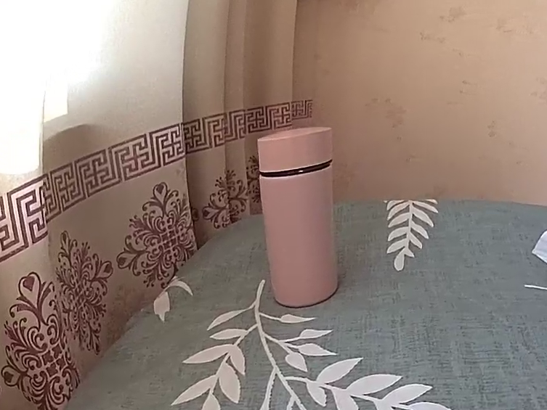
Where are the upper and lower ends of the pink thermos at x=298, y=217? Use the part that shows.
x=298, y=127 and x=303, y=307

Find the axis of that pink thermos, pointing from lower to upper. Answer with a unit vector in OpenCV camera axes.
(-0.09, -0.96, -0.26)

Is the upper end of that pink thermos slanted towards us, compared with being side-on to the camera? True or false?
true

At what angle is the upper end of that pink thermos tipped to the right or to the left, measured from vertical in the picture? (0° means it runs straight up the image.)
1 degree to the left

